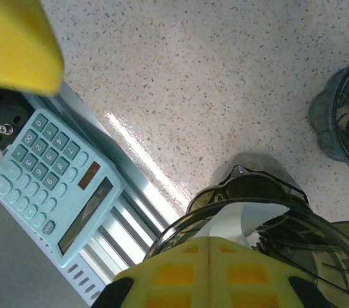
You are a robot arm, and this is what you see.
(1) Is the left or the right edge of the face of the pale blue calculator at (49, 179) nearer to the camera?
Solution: Right
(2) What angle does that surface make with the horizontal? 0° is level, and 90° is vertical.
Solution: 8 degrees
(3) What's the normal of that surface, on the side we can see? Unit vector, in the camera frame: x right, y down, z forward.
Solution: [-0.28, -0.01, -0.96]
